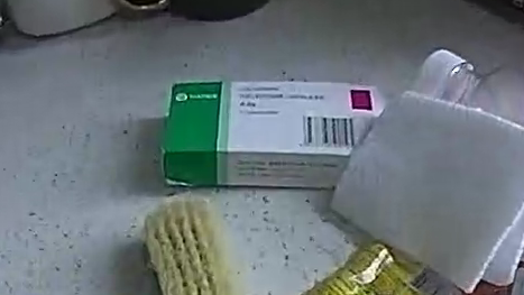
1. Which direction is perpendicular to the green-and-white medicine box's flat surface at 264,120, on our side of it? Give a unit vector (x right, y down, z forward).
(0.02, -0.70, -0.72)
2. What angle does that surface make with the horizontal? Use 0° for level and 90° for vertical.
2°.
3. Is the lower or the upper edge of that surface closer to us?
Lower.
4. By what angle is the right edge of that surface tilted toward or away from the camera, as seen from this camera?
Away by 2°.
